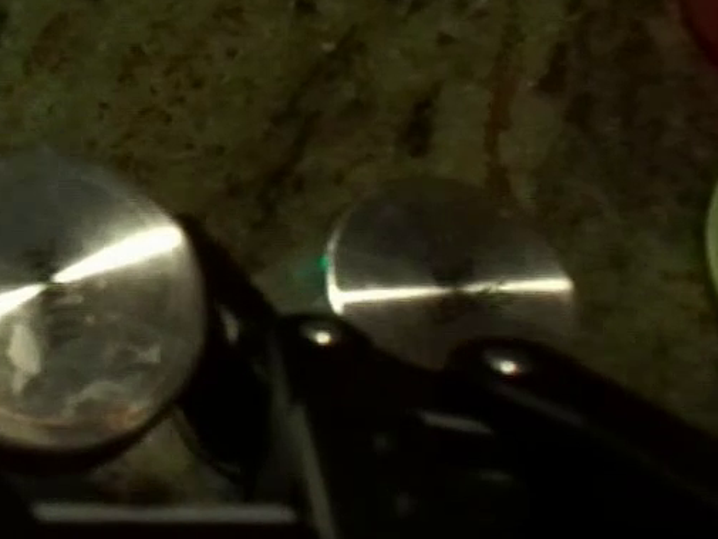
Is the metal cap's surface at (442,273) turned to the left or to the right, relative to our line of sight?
right
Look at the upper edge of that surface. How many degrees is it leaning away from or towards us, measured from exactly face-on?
away by 20 deg
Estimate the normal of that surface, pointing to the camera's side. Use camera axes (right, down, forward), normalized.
x=0.37, y=-0.32, z=-0.87
